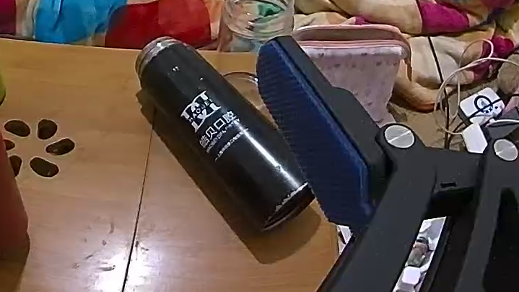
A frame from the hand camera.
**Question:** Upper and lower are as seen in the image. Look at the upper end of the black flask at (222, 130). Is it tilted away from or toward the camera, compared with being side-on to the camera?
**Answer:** away from the camera

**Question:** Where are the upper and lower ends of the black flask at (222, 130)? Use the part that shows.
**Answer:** (149, 43) and (295, 215)

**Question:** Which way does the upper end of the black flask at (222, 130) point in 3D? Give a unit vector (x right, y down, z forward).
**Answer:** (-0.62, -0.69, 0.38)

